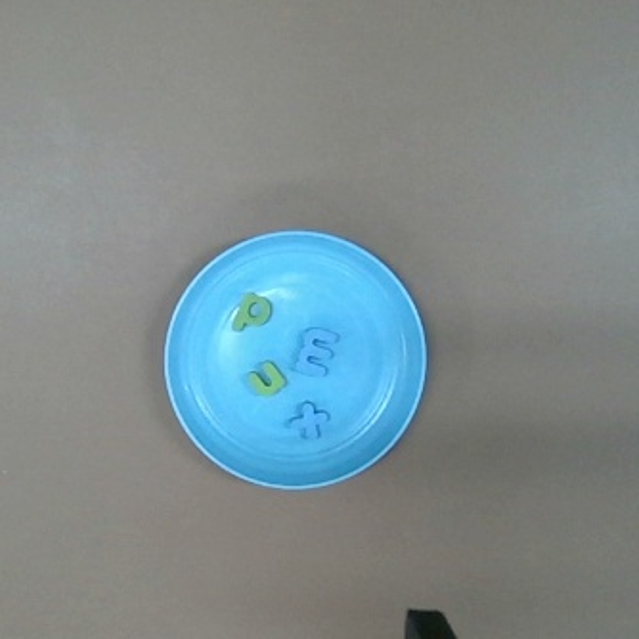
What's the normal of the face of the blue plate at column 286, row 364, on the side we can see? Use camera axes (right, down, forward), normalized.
x=0.09, y=0.07, z=-0.99
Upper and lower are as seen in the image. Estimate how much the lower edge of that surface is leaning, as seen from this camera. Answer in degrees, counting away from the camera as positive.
7
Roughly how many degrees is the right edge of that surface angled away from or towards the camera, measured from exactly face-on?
3 degrees away
